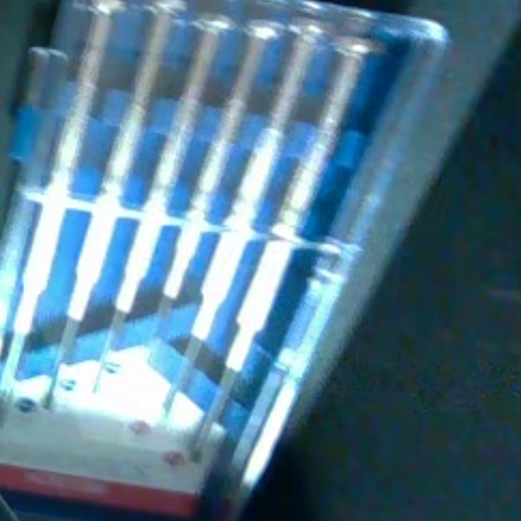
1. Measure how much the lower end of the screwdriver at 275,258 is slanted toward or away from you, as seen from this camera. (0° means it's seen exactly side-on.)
away from me by 13°
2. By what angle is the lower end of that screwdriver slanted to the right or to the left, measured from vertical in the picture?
to the left by 22°
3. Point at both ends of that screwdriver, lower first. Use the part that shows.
196,456 and 363,38
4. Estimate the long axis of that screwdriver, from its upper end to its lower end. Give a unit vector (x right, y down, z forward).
x=-0.31, y=0.92, z=0.22
